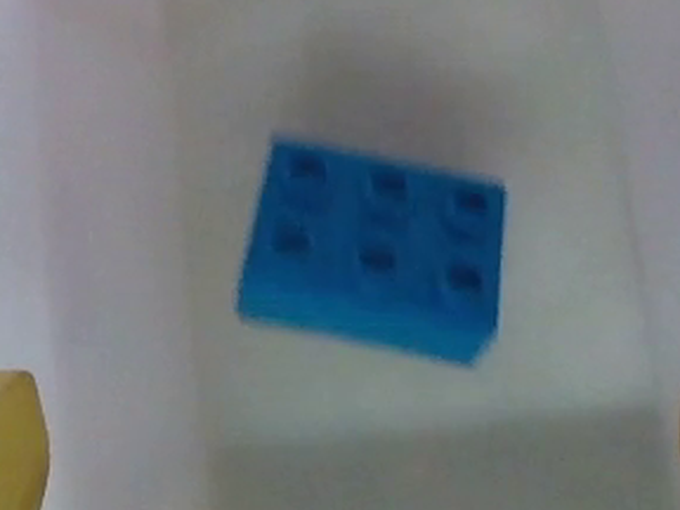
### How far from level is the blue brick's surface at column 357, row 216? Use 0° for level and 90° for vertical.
25 deg

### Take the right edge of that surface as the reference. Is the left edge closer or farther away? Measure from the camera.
closer

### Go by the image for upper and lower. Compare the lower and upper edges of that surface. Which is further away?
upper

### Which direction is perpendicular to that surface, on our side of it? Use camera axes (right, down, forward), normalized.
x=0.12, y=-0.31, z=-0.94

